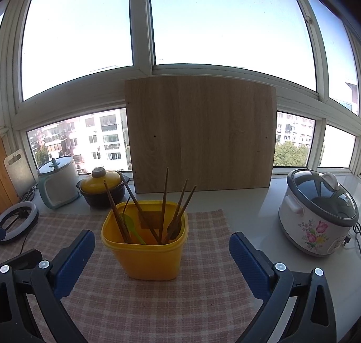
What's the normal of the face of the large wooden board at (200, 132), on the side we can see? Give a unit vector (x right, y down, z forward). (0.07, 0.33, -0.94)
